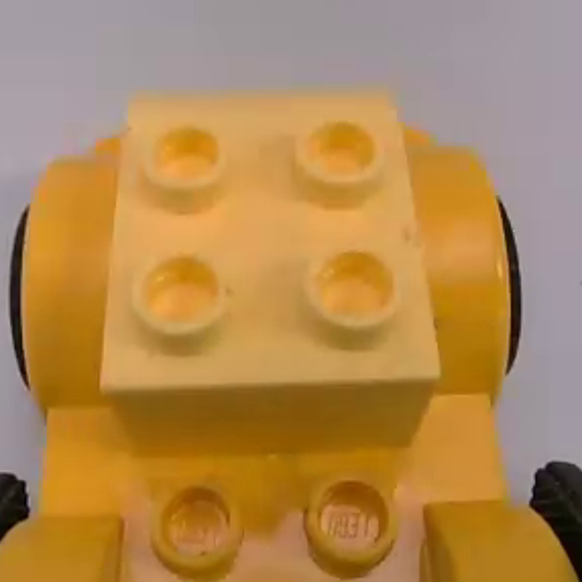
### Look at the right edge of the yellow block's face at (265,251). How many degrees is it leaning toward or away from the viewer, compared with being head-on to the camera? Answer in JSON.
{"direction": "none", "degrees": 0}

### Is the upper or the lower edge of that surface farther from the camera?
upper

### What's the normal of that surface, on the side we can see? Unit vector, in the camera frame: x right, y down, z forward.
[0.03, -0.44, -0.90]

